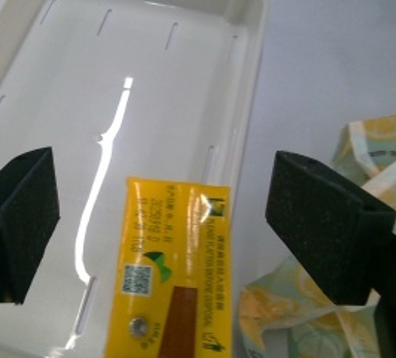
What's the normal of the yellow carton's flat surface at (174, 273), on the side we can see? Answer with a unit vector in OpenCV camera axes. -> x=0.19, y=-0.37, z=-0.91
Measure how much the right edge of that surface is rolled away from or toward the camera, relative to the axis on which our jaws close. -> away by 2°
